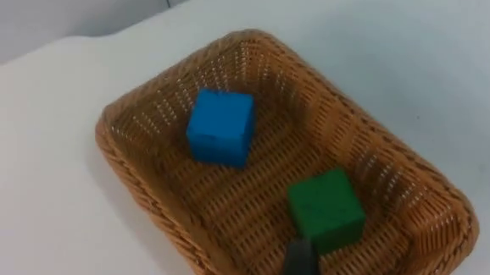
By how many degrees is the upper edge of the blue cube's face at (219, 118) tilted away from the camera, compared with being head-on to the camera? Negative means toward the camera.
33
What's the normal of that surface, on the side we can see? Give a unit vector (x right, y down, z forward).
x=-0.06, y=-0.51, z=-0.86
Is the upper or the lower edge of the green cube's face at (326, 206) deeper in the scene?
upper
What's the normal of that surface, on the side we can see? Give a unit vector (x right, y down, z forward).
x=-0.12, y=-0.54, z=-0.83
